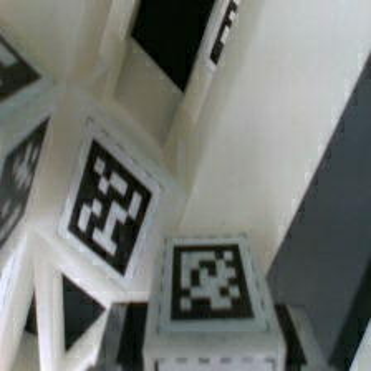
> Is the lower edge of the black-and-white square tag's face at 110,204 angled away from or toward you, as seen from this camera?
away
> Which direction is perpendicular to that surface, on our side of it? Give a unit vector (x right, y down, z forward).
x=-0.01, y=0.34, z=-0.94
